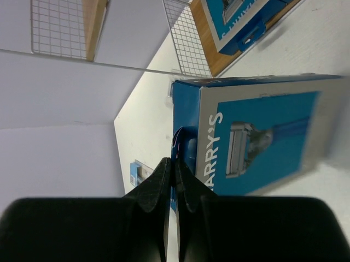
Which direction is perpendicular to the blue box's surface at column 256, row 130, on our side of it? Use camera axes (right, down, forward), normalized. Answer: (0.53, 0.31, -0.79)
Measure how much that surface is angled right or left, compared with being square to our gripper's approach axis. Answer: right by 35°
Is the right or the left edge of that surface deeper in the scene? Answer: right
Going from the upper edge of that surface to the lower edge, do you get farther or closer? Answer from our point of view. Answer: farther
